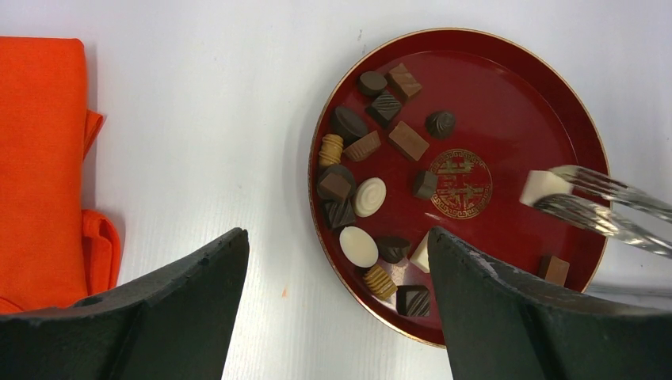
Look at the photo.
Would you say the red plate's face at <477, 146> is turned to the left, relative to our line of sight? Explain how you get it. Normal (right, down, forward): [0.16, -0.12, -0.98]
Result: No.
